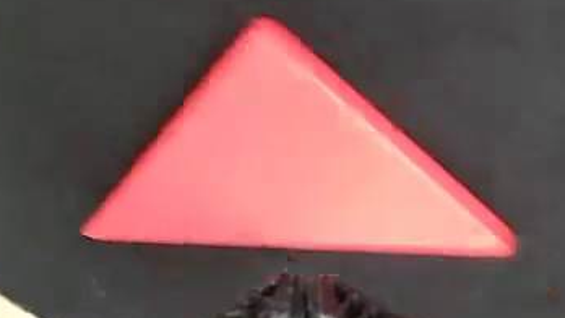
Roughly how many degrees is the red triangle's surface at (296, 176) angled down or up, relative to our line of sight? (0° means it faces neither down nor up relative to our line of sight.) 32° down.
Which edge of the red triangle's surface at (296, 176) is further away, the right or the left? Left.
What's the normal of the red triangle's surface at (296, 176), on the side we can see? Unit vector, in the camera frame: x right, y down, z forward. (-0.24, 0.50, -0.83)
